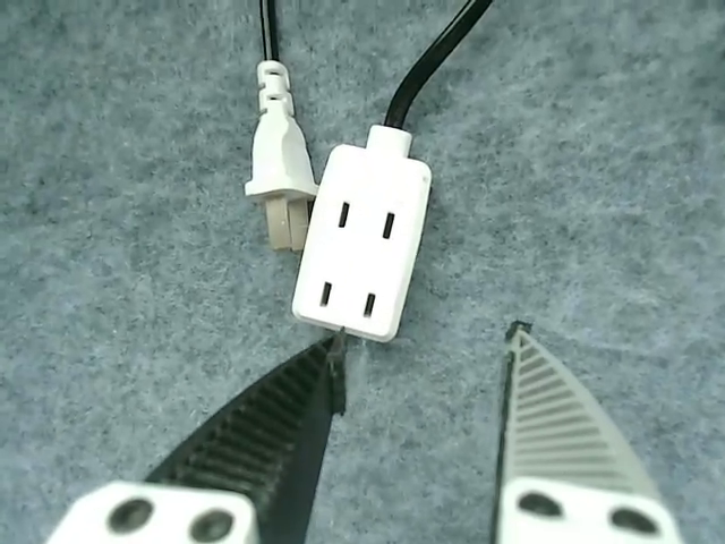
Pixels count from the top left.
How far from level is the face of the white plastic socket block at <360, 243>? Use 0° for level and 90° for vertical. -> 4°
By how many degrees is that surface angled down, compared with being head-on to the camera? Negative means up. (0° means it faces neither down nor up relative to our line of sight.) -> 2
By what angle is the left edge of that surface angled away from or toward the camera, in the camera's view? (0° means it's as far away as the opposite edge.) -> 7° away
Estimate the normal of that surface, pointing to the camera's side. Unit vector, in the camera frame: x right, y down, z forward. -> (-0.12, 0.09, -0.99)
